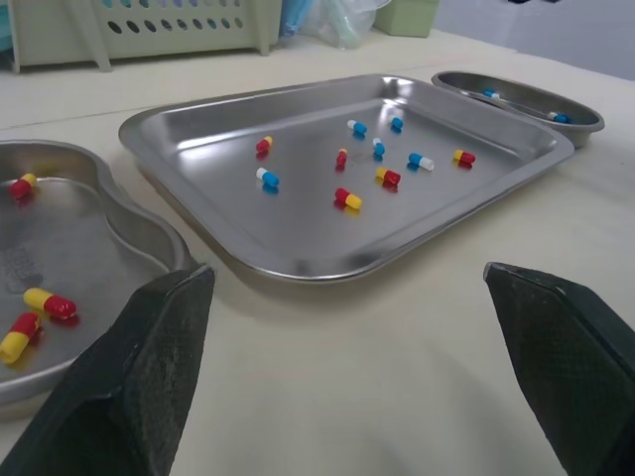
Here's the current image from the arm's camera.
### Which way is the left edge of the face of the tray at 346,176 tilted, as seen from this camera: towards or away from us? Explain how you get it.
Normal (right, down, forward): [0.11, -0.78, -0.61]
Result: Towards

